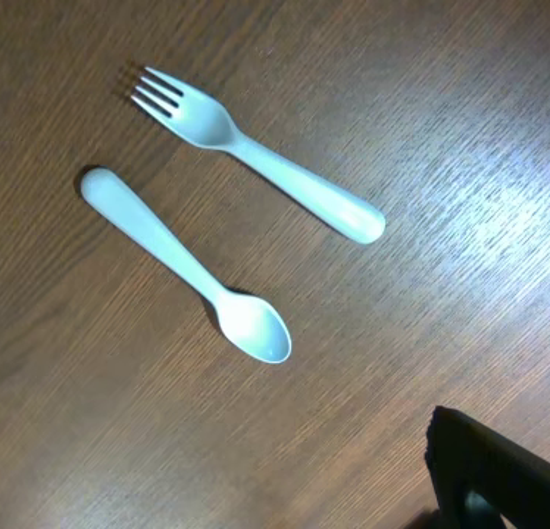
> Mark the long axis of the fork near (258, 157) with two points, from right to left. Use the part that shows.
(379, 236) and (139, 79)
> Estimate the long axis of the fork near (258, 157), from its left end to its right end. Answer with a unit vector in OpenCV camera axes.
[0.79, 0.49, 0.36]
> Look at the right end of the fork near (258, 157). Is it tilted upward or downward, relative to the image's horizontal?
Down.
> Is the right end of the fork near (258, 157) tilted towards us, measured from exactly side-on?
No.
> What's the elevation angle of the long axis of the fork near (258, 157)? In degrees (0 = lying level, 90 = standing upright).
0°.
